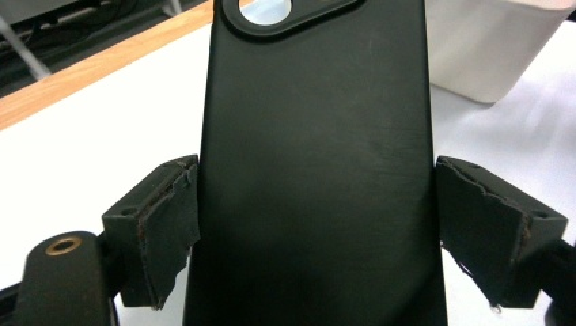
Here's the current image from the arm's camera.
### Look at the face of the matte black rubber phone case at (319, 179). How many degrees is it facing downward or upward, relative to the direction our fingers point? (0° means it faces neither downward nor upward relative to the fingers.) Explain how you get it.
Normal (right, down, forward): [0.03, -0.18, -0.98]
Fingers: [0.00, -0.30, 0.95]
Result: 28° up

